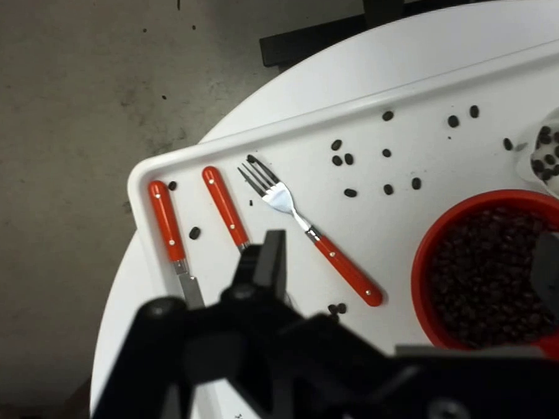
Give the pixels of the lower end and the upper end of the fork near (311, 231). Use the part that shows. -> (380, 303) and (242, 160)
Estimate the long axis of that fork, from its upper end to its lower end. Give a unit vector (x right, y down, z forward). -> x=0.68, y=0.72, z=-0.15
